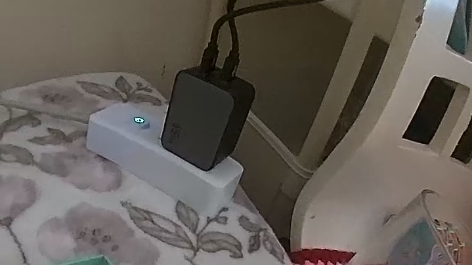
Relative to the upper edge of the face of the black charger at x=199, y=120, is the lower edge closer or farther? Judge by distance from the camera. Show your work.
Normal (right, down, forward): [-0.36, 0.33, -0.87]
Result: Farther
